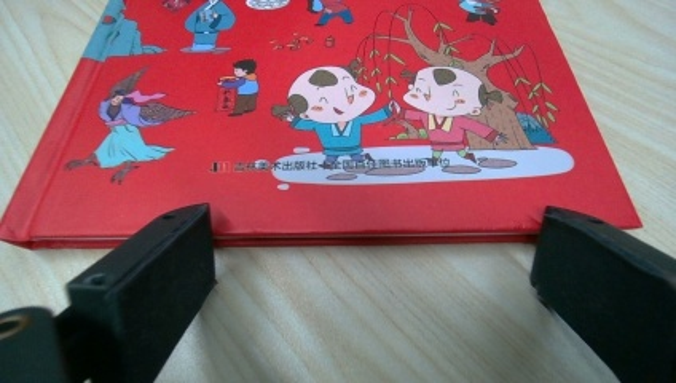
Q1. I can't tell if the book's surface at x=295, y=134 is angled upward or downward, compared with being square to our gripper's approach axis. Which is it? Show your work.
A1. Normal (right, down, forward): x=-0.03, y=-0.45, z=-0.89
Fingers: x=-0.01, y=-0.31, z=0.95
Result: up

